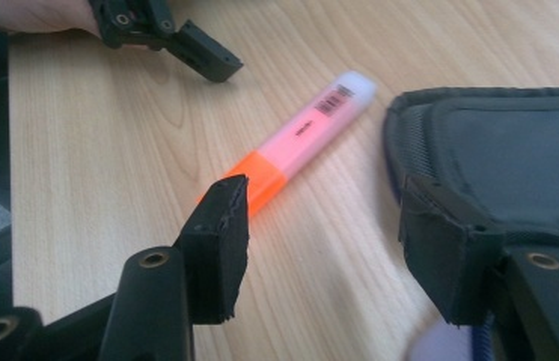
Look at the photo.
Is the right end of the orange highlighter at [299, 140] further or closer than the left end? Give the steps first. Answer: Ends: right [366, 76]; left [235, 201]
Axis, left to right (right, down, forward): [0.68, -0.68, 0.27]
Result: Further
